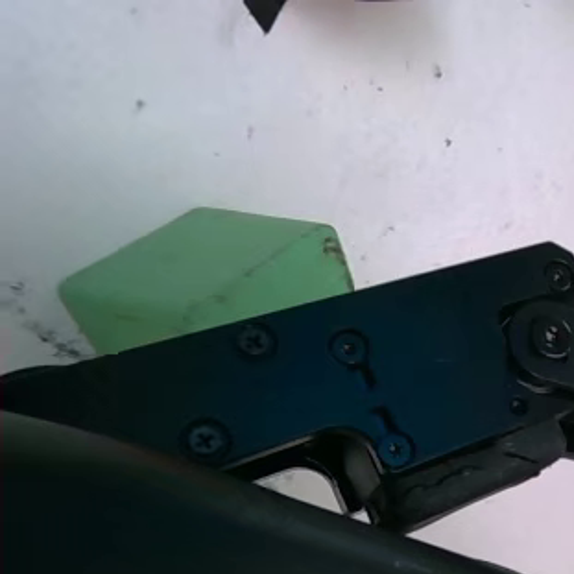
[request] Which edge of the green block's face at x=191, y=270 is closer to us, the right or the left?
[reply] the right edge
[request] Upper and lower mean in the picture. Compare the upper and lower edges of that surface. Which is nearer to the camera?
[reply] the lower edge
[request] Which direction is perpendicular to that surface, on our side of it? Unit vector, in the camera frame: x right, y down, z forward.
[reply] x=-0.34, y=-0.84, z=-0.42
